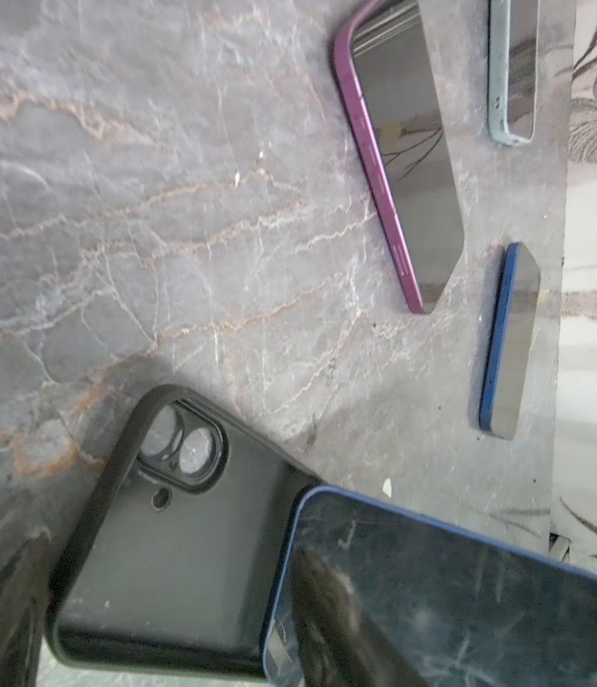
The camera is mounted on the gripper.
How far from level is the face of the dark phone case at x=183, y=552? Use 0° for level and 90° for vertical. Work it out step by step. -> Normal (right, down, forward): (0.81, 0.05, -0.59)
Up: (0.81, 0.06, -0.58)
Result: 1°
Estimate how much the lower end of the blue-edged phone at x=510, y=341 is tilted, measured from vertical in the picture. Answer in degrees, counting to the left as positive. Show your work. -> Ends: lower x=496, y=436; upper x=525, y=242
Result: 9
